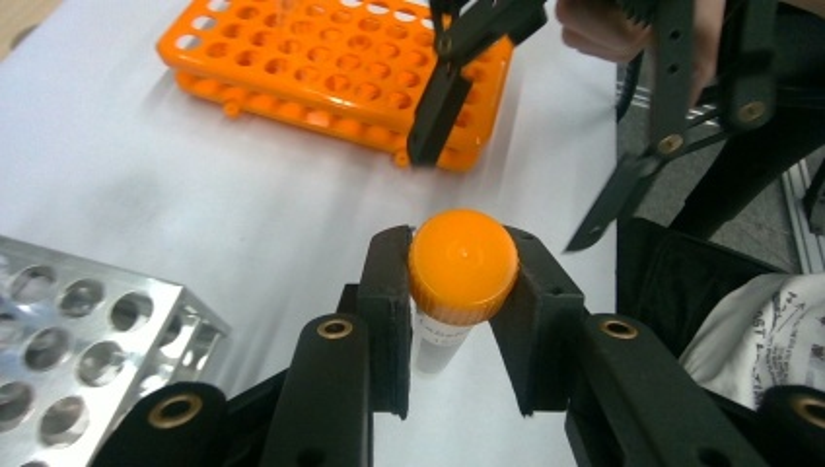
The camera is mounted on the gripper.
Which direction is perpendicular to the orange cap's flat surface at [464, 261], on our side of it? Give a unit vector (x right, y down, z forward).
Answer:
(-0.05, -0.47, -0.88)
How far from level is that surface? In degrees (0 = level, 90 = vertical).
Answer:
8°
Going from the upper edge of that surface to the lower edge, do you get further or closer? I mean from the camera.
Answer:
Closer
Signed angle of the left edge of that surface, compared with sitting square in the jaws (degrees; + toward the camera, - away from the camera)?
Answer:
-3
